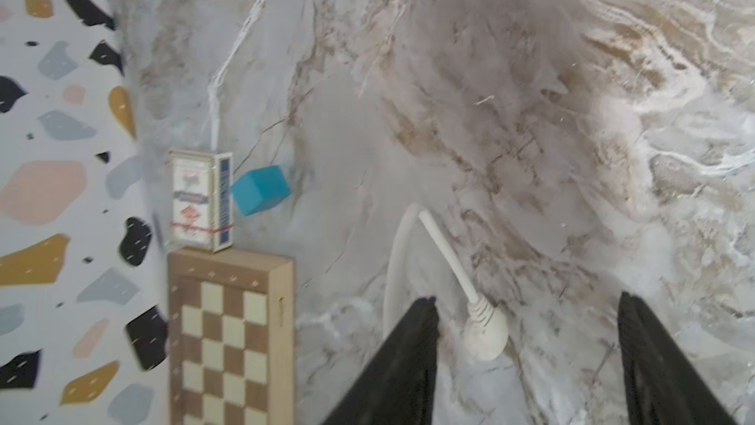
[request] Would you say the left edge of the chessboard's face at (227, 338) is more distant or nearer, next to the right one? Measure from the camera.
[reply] More distant
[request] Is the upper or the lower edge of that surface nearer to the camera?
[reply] Upper
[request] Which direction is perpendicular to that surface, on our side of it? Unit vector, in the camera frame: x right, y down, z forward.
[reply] [-0.57, 0.26, -0.78]
